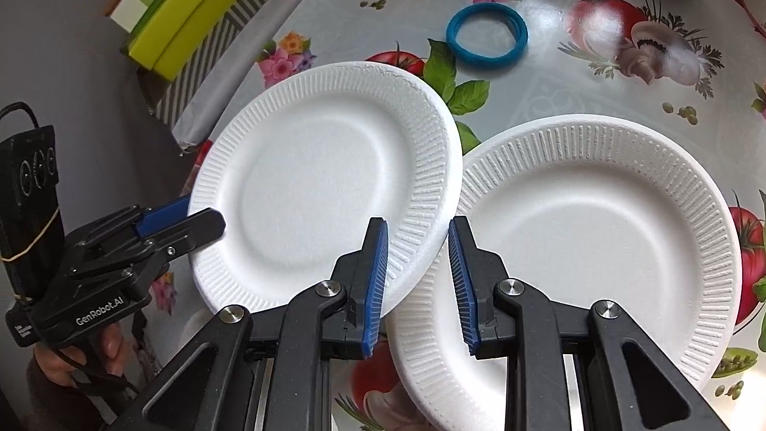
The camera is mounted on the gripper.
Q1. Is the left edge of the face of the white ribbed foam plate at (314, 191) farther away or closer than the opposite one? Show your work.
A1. Normal (right, down, forward): (-0.36, -0.20, -0.91)
Result: Farther away

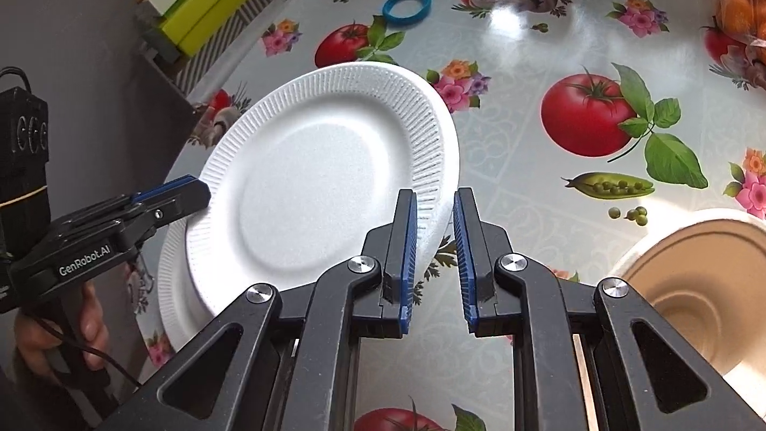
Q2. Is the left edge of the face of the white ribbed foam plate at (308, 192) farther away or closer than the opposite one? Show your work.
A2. Normal (right, down, forward): (-0.40, -0.28, -0.87)
Result: Farther away

